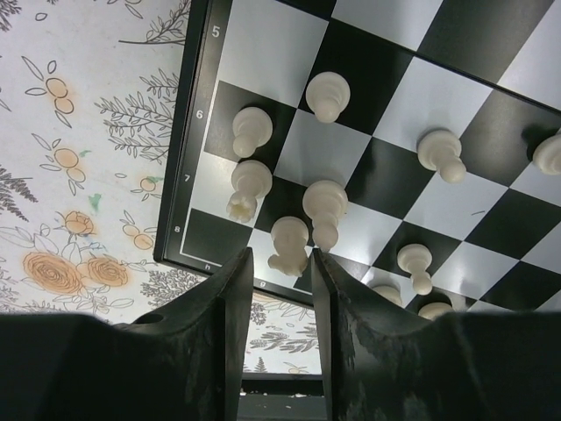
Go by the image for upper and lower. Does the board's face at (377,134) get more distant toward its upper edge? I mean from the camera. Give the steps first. Normal (right, down, forward): [-0.11, 0.57, -0.81]
Result: nope
